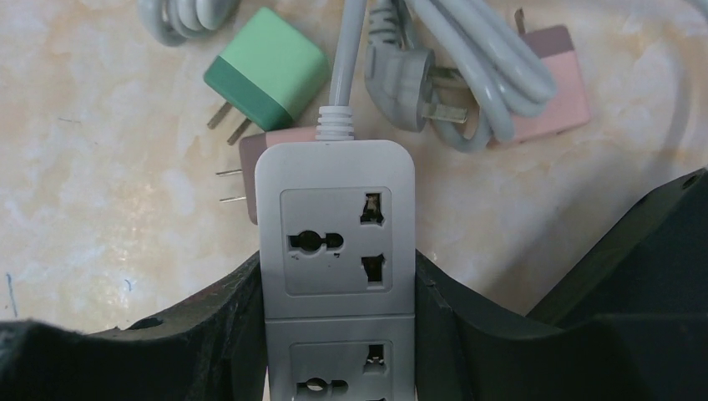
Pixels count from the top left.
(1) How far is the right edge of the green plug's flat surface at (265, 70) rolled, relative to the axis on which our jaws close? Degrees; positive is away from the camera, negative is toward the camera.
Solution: 0
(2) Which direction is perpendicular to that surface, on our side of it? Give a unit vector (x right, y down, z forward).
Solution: (0.01, -0.03, -1.00)
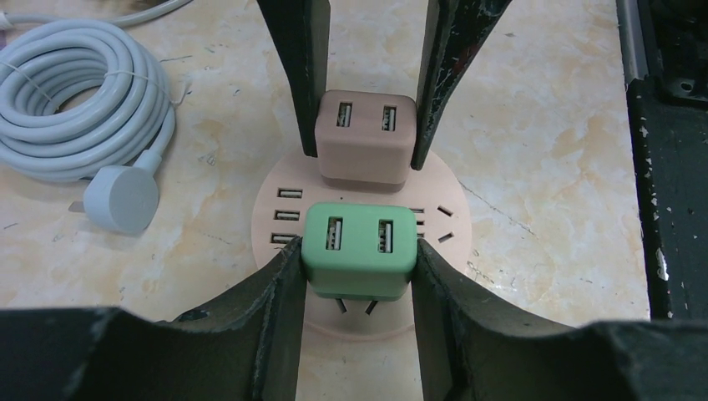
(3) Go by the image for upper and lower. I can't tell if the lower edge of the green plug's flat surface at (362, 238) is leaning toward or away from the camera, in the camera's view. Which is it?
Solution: toward
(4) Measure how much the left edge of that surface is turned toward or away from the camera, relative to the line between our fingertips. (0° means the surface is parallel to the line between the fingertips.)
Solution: toward by 1 degree
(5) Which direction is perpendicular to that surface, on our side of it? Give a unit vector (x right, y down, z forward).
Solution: (0.00, -0.41, -0.91)
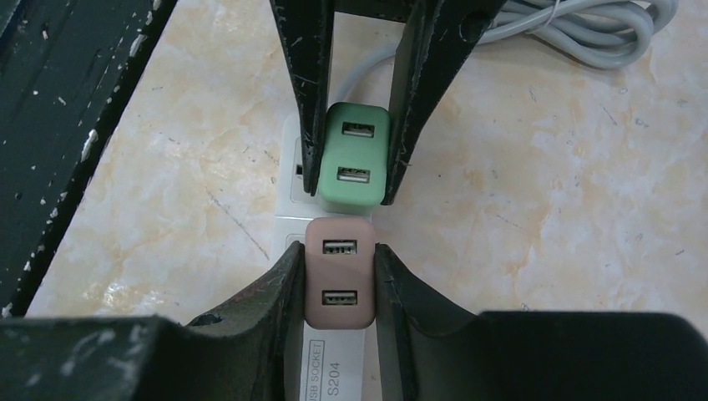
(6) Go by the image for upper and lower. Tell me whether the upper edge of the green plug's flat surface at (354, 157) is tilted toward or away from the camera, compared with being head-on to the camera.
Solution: away
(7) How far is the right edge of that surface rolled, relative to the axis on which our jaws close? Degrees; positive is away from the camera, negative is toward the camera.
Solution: 4
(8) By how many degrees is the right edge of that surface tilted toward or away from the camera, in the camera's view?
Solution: away by 5 degrees
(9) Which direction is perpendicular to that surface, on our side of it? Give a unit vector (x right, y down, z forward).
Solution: (0.08, -0.11, -0.99)
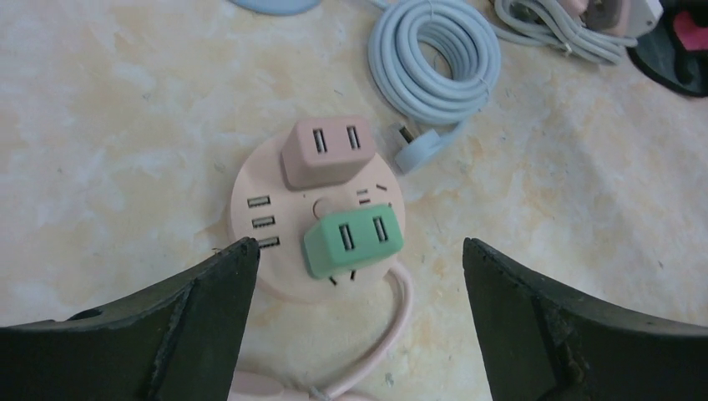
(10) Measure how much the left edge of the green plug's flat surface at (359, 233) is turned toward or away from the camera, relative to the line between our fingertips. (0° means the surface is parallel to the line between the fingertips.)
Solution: toward by 20 degrees
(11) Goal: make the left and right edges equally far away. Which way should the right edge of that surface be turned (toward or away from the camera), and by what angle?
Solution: turn it toward the camera by 20 degrees
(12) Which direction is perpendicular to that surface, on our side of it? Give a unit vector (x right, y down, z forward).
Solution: (0.33, -0.26, -0.91)
